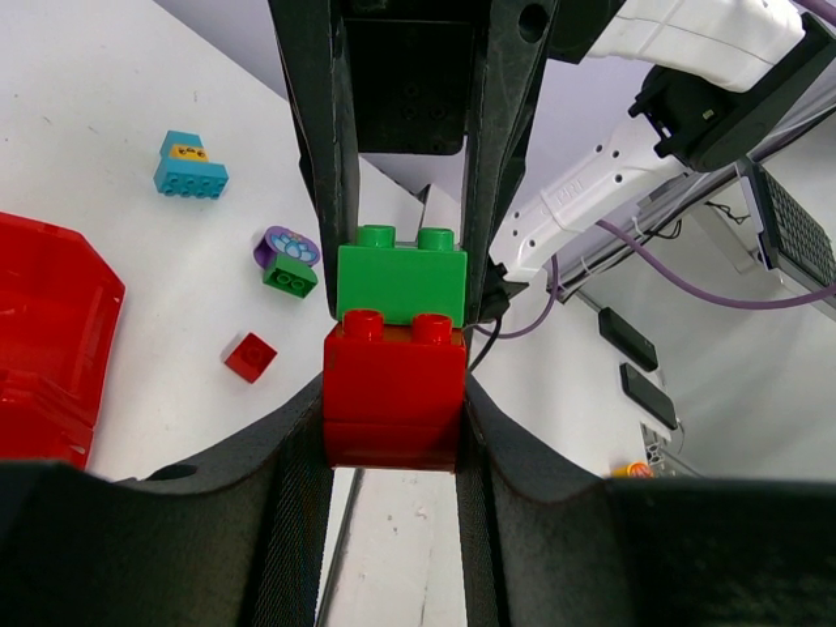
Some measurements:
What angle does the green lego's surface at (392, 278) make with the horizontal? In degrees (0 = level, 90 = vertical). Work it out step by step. Normal (right, down, forward): x=0.08, y=0.10, z=-0.99
Up: x=0.60, y=-0.51, z=-0.62
Result: 53 degrees
